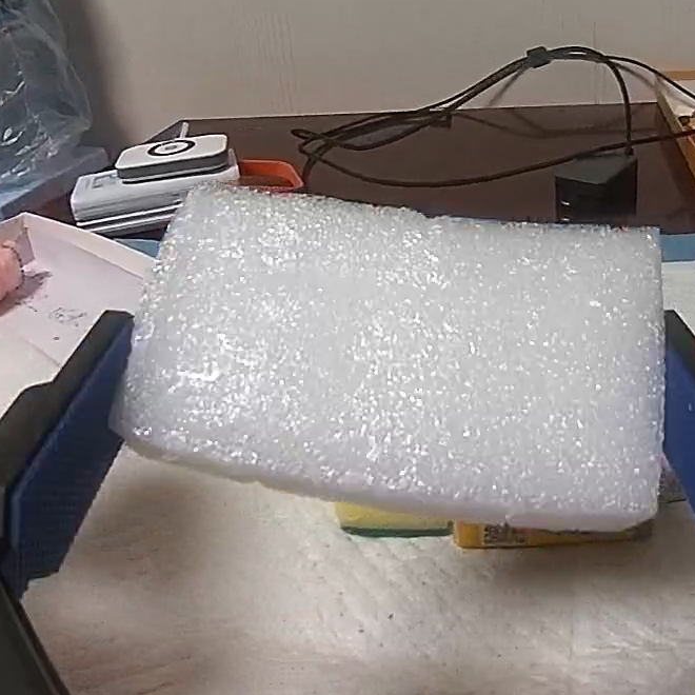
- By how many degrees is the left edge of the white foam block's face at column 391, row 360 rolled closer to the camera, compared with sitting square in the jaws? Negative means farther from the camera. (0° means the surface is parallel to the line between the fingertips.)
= -3
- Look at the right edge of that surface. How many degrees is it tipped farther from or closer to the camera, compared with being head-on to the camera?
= Closer to the camera by 3 deg
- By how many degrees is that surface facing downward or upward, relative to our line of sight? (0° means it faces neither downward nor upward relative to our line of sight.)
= Upward by 17 deg
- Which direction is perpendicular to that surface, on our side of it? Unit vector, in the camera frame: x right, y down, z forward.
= [-0.11, -0.31, -0.94]
